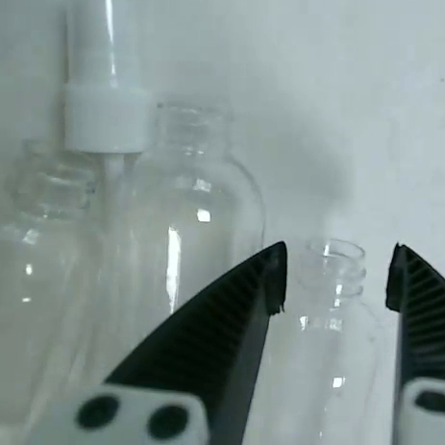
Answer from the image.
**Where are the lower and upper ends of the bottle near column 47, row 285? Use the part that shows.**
column 41, row 438 and column 55, row 144

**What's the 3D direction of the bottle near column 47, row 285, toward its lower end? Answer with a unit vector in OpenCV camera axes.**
[-0.13, 0.96, 0.26]

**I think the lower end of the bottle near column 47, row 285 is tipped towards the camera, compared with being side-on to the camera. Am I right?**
No.

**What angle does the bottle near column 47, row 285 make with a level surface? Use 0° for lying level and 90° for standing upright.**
1 deg.

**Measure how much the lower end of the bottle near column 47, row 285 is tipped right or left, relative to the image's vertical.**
Left by 3 deg.

